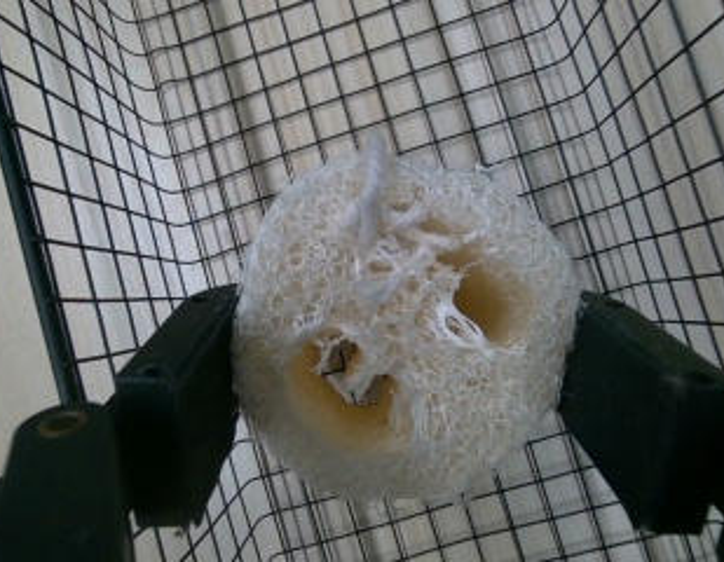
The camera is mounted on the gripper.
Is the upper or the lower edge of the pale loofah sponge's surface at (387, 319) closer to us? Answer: The upper edge.
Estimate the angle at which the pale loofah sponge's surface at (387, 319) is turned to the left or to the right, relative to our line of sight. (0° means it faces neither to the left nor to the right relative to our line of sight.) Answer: To the right by 5 degrees.
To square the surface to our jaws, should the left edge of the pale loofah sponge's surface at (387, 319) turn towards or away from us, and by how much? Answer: 0 degrees.
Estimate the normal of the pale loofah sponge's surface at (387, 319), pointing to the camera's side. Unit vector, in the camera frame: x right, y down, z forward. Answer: (0.03, 0.15, -0.99)
